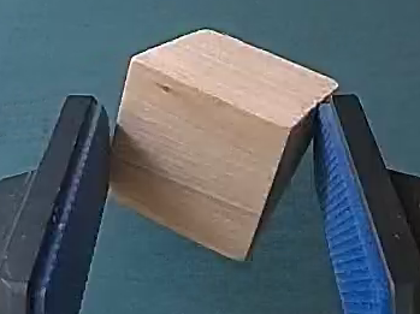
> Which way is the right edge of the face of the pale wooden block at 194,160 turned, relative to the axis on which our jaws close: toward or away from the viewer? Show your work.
Normal (right, down, forward): (-0.40, 0.46, -0.79)
Line between the fingertips: (1.00, 0.00, 0.00)
Result: Toward
